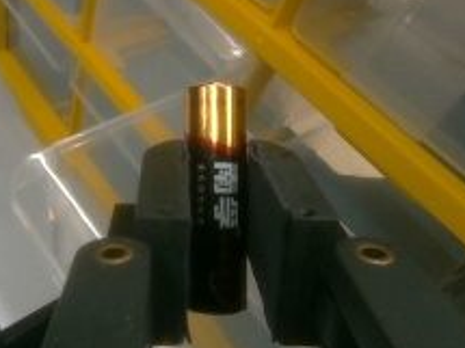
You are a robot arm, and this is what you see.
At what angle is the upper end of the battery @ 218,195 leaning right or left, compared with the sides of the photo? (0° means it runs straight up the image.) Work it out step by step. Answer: Ends: upper 217,83; lower 219,312
Result: 0°
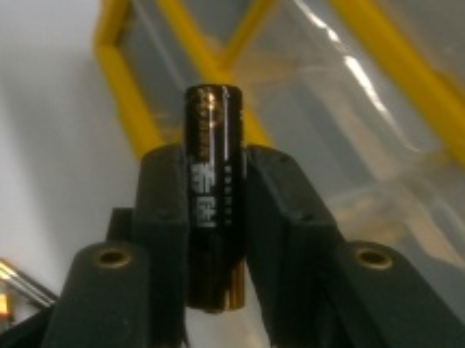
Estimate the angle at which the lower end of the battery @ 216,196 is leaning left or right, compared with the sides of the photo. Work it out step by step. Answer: Ends: lower 221,312; upper 212,84
Result: 2° right
